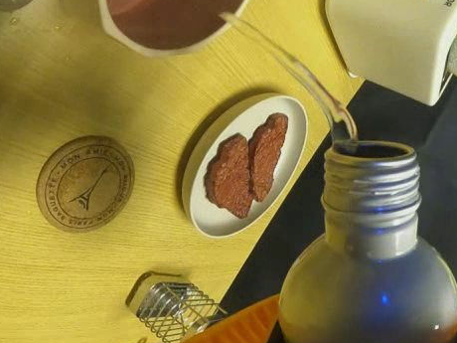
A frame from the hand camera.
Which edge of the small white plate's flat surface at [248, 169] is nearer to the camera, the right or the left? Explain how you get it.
Normal (right, down, forward): (0.72, 0.41, -0.56)
Result: Left
